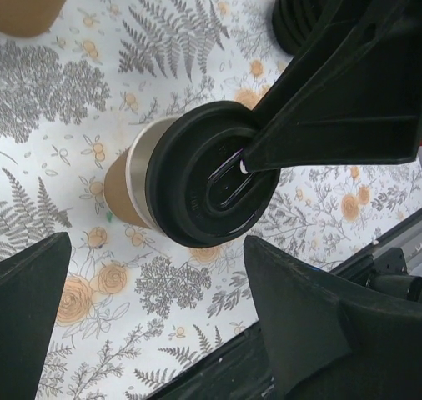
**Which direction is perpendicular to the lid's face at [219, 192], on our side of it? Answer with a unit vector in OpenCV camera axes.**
[0.57, 0.34, -0.75]

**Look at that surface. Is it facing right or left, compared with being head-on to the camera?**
Right.

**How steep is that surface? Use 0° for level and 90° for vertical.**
25 degrees.

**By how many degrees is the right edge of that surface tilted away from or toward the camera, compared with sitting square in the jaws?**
Away from the camera by 26 degrees.

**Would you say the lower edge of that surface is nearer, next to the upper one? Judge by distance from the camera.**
No.

